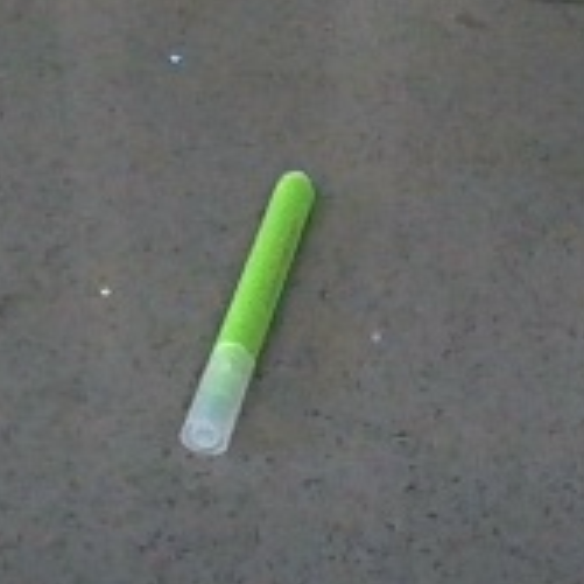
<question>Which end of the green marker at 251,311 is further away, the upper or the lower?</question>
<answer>the upper end</answer>
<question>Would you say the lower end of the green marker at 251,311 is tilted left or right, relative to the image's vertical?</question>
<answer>left</answer>
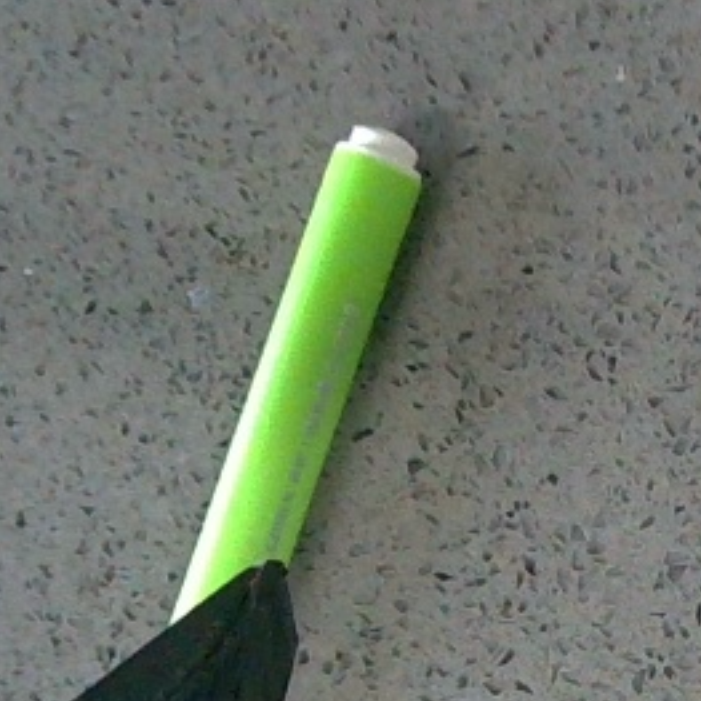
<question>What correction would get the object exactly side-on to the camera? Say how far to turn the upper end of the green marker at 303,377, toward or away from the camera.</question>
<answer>turn it 2° away from the camera</answer>
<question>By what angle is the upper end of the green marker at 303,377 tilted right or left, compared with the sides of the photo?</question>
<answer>19° right</answer>
